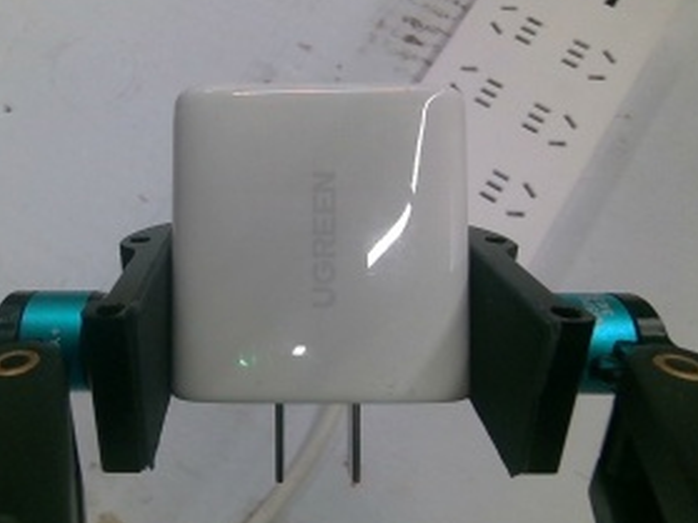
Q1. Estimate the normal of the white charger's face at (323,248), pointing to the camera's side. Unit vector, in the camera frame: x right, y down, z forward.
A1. x=0.15, y=-0.02, z=-0.99

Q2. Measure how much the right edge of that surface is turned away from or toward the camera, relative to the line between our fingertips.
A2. 1° toward.

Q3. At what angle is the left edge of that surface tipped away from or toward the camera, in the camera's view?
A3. 6° toward.

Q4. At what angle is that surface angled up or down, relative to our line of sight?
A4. 3° up.

